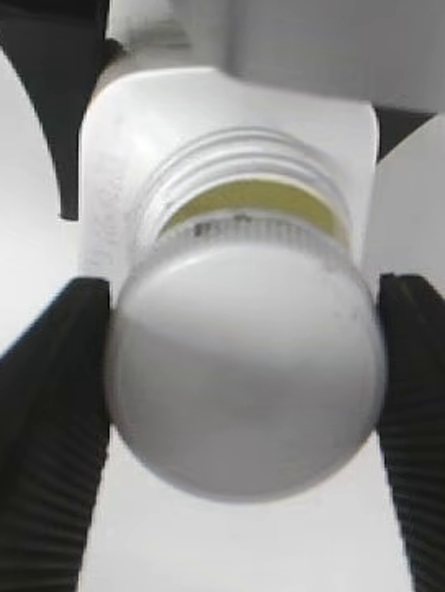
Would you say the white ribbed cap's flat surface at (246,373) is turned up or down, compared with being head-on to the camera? down
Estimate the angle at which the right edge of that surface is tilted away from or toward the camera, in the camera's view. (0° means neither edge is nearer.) 0 deg
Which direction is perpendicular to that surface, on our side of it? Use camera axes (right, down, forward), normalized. x=-0.03, y=0.30, z=-0.95
